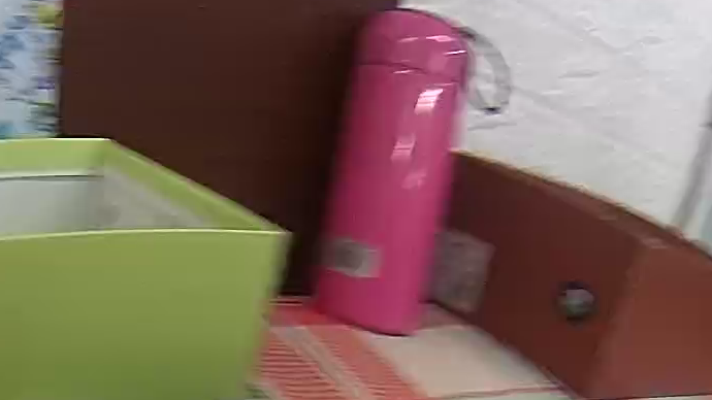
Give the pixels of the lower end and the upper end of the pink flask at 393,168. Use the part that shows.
358,326 and 422,12
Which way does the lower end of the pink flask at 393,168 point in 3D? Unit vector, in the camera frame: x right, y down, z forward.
[-0.22, 0.98, -0.05]
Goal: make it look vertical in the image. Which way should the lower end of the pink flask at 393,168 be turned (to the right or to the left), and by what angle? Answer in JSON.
{"turn": "right", "degrees": 11}
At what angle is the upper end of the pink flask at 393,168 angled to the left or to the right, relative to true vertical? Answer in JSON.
{"direction": "left", "degrees": 4}
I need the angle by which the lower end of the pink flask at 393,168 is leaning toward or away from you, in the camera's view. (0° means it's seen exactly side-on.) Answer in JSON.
{"direction": "toward", "degrees": 6}
